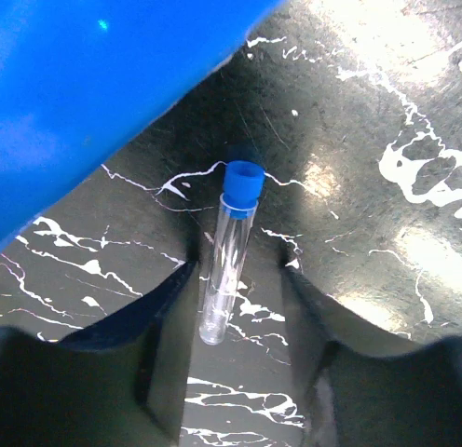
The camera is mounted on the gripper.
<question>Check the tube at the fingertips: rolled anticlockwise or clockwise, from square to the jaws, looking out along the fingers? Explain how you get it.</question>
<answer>Ends: upper (247, 161); lower (210, 344)
Axis, lower to upper (right, down, forward): x=0.14, y=-0.74, z=-0.66
Fingers: x=0.03, y=-0.76, z=0.65
Result: Clockwise.</answer>
